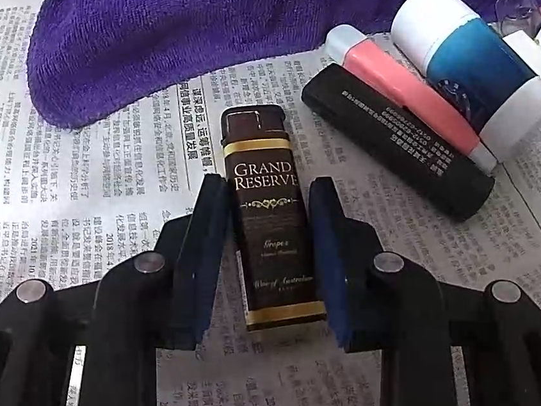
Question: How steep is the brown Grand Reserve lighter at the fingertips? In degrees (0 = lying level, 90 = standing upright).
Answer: 1°

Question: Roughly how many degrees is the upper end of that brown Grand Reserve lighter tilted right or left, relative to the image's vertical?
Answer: 8° left

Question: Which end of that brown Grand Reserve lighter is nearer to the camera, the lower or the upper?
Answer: lower

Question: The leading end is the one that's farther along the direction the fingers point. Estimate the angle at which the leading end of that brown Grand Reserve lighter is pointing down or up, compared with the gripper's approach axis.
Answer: 38° up

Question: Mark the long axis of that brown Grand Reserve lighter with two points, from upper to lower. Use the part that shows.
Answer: (253, 104) and (286, 325)

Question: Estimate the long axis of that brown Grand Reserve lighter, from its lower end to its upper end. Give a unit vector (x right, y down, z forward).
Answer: x=-0.14, y=-0.93, z=0.33

